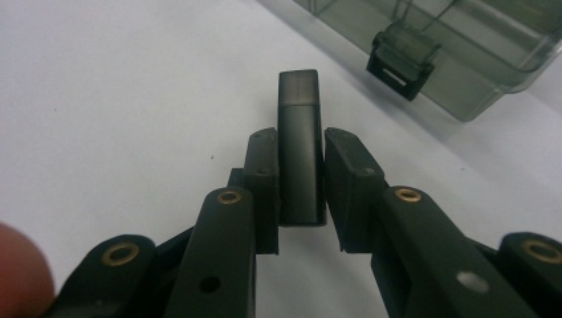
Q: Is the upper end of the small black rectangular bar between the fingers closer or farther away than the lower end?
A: Farther away
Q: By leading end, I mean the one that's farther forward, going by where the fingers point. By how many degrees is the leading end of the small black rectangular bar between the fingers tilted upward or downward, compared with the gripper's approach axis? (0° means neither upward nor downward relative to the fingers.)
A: Upward by 54°
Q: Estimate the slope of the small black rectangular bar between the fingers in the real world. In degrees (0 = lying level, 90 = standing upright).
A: 0°
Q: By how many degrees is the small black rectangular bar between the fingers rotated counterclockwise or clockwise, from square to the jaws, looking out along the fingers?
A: Counterclockwise by 1°
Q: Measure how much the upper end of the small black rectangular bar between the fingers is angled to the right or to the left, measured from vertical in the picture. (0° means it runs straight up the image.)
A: To the left by 2°
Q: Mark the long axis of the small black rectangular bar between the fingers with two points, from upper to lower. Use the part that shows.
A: (298,71) and (303,226)
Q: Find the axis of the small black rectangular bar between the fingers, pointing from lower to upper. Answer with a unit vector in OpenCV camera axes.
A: [-0.01, -0.95, 0.31]
